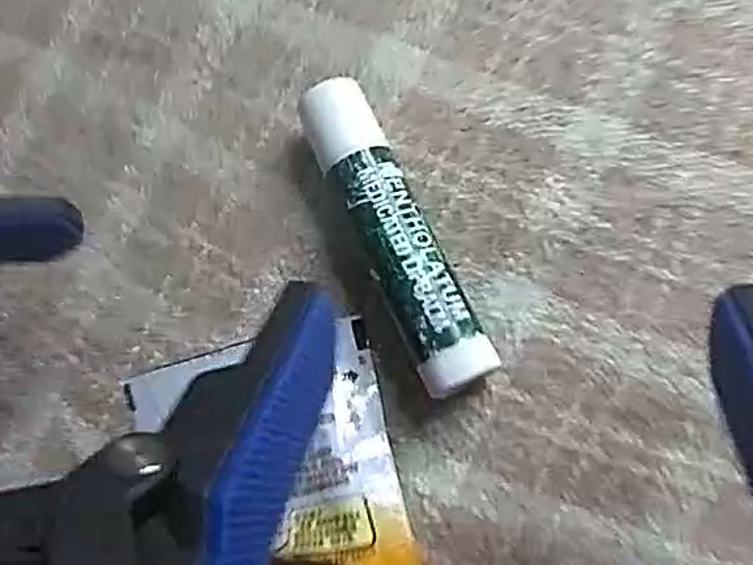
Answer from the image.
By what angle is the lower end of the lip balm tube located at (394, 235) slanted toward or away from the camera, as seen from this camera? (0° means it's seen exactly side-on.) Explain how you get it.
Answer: Ends: lower (471, 388); upper (321, 80)
Axis, upper to lower (right, down, forward): (0.41, 0.88, -0.25)
Result: 18 degrees toward the camera.
